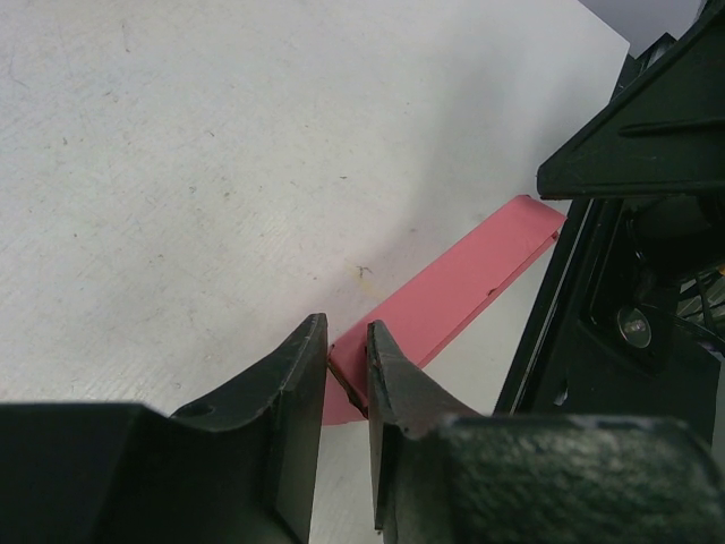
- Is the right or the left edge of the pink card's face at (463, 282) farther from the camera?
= Right
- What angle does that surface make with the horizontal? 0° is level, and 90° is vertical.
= 18 degrees
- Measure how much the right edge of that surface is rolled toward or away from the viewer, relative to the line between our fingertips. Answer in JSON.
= {"direction": "away", "degrees": 7}
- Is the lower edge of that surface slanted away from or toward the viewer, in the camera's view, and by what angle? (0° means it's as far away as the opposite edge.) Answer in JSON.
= {"direction": "toward", "degrees": 35}
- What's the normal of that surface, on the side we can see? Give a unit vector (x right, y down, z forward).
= x=0.12, y=-0.57, z=-0.81
